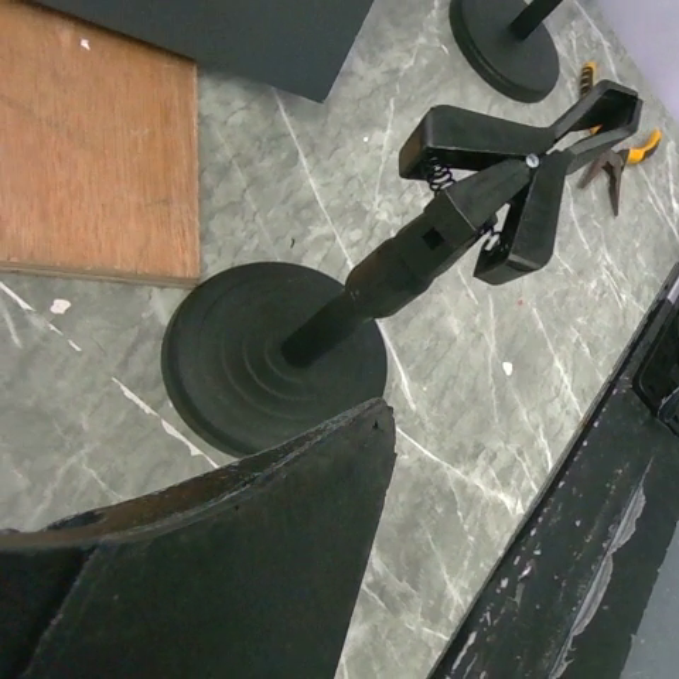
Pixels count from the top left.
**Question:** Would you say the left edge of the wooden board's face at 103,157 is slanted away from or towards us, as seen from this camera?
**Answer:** towards

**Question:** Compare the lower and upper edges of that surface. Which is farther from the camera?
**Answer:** upper

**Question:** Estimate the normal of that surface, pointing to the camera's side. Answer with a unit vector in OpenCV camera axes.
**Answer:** (0.37, -0.29, -0.88)

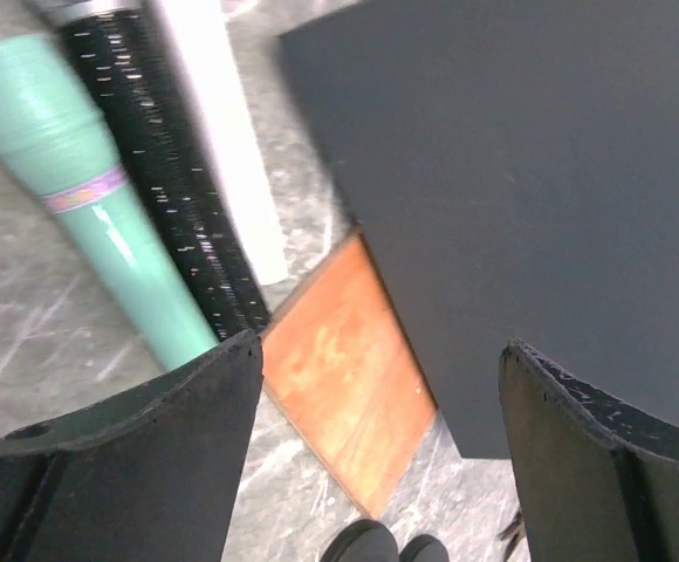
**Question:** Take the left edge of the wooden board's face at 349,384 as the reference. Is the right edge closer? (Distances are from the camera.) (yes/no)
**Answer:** no

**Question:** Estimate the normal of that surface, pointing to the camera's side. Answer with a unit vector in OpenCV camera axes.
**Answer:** (0.72, 0.06, -0.70)

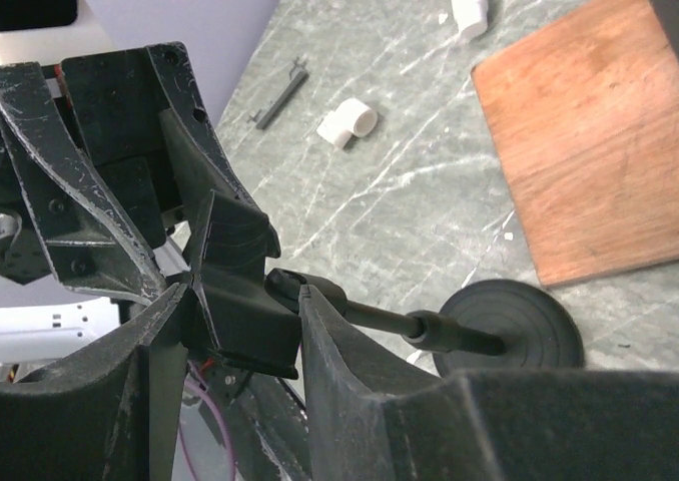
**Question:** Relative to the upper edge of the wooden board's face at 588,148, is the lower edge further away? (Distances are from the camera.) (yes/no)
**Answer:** no

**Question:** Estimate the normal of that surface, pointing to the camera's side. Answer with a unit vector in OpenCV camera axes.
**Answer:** (-0.59, -0.24, -0.77)

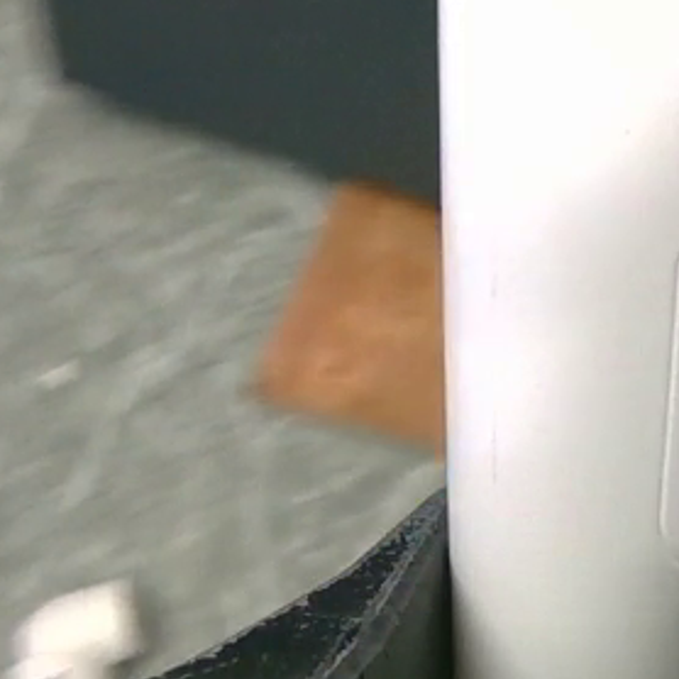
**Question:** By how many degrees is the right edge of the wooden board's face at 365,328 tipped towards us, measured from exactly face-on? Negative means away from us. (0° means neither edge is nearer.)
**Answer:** 4

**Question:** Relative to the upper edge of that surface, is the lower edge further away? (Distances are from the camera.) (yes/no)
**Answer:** no

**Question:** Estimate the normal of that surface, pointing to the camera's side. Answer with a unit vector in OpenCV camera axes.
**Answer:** (-0.07, -0.49, -0.87)

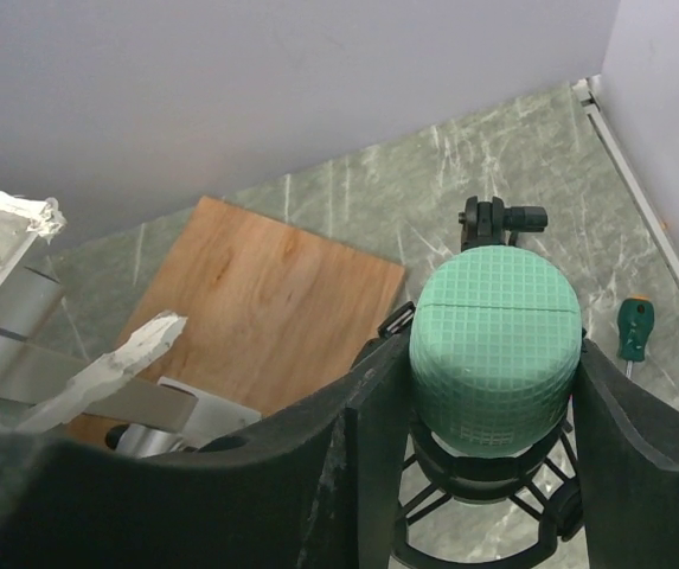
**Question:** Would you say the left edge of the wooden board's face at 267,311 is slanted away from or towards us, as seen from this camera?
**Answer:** away

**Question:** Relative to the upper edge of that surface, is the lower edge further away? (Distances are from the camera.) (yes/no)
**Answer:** no

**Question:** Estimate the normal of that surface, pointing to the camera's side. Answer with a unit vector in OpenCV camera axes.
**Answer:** (-0.26, -0.29, -0.92)

